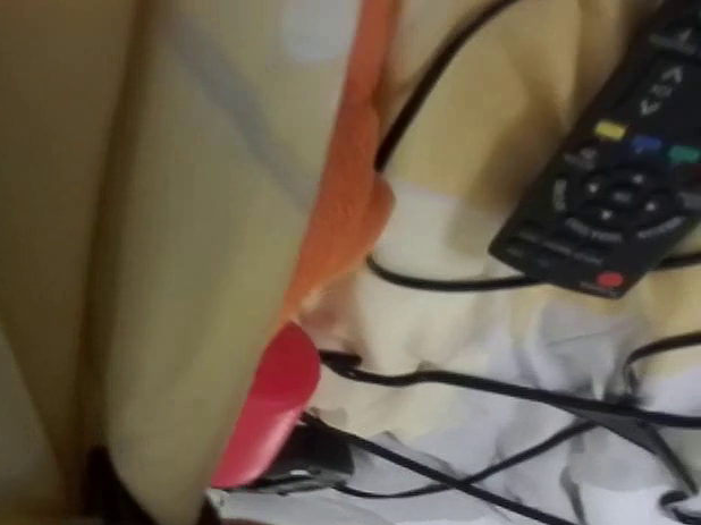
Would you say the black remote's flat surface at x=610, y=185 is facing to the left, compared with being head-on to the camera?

Yes.

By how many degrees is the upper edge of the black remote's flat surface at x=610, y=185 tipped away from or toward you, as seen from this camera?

41 deg toward.

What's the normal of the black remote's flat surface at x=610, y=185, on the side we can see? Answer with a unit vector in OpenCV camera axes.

(-0.33, 0.70, -0.64)

